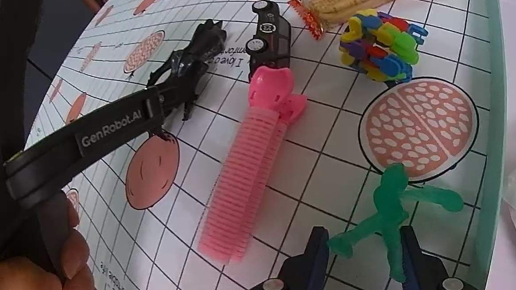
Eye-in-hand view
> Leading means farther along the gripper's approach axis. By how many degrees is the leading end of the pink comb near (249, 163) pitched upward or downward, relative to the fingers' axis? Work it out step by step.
Ends: upper (288, 68); lower (220, 261)
Axis, lower to upper (right, down, forward): [0.35, -0.92, 0.20]
Fingers: [0.35, -0.19, 0.92]
Result: 60° up
